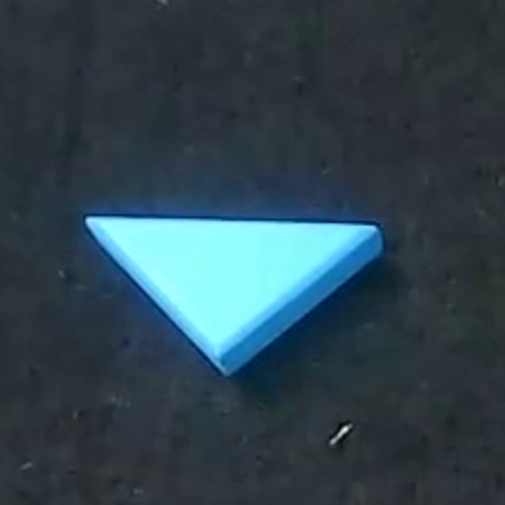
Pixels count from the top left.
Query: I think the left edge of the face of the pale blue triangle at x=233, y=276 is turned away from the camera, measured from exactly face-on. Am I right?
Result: yes
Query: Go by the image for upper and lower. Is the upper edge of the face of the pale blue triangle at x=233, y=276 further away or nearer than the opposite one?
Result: further away
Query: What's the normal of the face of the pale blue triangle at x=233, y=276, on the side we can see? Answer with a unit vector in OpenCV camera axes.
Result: [-0.22, -0.51, -0.83]
